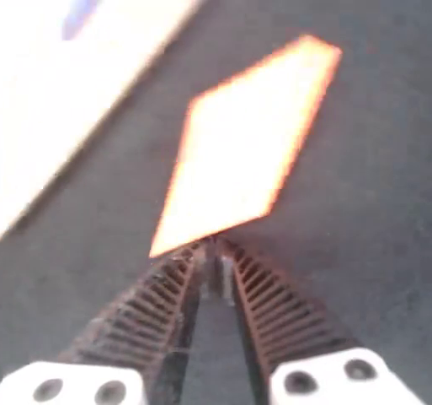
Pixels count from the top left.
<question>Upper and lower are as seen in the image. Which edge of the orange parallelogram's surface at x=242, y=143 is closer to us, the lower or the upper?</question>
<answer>The upper edge</answer>
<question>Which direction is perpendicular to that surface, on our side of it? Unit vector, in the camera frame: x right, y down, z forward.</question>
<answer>x=-0.02, y=0.39, z=-0.92</answer>
